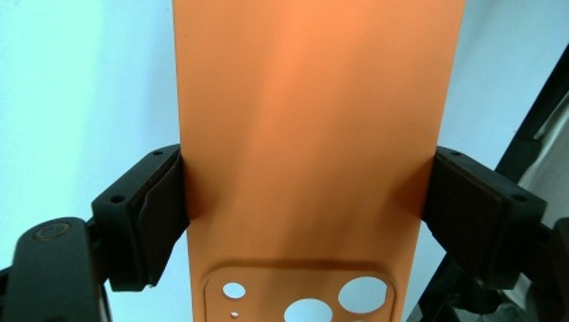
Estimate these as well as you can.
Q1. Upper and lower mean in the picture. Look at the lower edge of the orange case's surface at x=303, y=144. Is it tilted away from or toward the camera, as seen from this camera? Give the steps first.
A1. Normal (right, down, forward): (0.00, 0.30, -0.95)
Result: away

